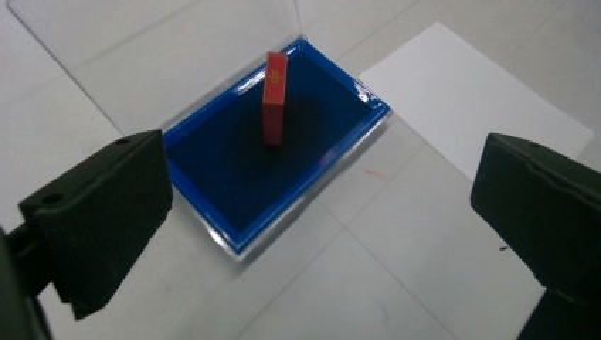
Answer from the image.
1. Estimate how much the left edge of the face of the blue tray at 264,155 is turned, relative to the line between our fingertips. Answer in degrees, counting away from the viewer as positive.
-5
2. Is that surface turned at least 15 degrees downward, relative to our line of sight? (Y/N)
N
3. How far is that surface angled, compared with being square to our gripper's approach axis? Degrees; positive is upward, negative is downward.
42
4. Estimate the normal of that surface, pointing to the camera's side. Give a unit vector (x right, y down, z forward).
(0.08, -0.41, -0.91)
